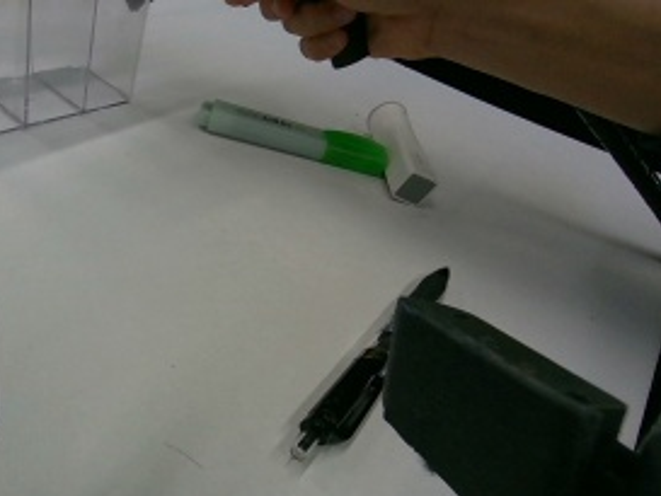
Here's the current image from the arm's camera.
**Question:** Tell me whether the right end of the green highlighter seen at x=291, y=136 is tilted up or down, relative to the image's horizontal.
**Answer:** Down.

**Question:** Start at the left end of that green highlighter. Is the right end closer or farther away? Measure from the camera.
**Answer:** Farther away.

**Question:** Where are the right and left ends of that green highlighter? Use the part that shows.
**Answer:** x=389, y=161 and x=198, y=113

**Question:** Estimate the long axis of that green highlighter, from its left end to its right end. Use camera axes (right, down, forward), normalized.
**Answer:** [0.92, 0.25, 0.31]

